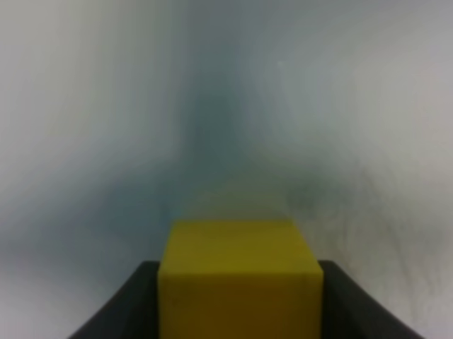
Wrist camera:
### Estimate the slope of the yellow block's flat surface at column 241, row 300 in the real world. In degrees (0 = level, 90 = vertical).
12°

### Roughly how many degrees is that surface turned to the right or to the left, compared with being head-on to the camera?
To the right by 7°

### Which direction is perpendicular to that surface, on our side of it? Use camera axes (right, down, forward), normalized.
[0.09, 0.01, -1.00]

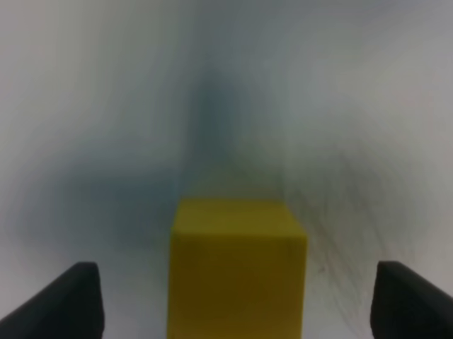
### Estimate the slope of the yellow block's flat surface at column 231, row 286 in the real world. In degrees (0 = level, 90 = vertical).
3°

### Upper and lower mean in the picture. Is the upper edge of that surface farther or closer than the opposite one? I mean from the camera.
Closer

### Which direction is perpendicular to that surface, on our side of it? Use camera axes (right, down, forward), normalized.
[0.04, 0.12, -0.99]

